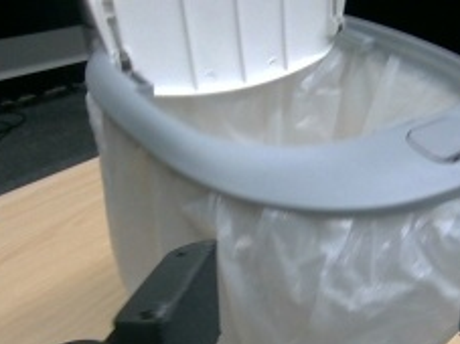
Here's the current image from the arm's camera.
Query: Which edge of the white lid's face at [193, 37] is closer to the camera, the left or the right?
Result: The left edge
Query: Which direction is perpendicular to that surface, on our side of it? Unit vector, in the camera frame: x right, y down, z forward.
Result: x=0.51, y=0.31, z=-0.80
